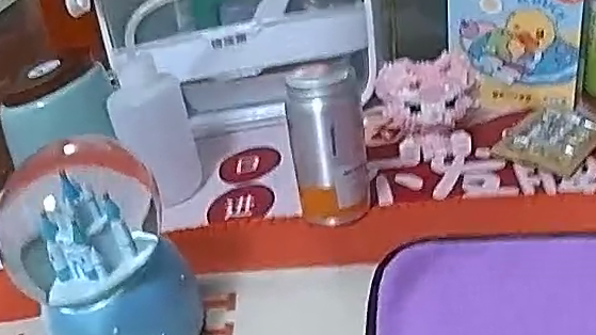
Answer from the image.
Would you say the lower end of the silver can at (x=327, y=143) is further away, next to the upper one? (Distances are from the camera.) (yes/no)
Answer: yes
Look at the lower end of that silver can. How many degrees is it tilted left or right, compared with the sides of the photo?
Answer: 8 degrees right
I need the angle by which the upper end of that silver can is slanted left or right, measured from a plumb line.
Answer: 1 degree right
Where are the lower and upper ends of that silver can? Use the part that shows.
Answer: (x=339, y=224) and (x=317, y=63)
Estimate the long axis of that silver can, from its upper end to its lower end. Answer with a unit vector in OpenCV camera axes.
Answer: (0.16, 0.92, 0.36)
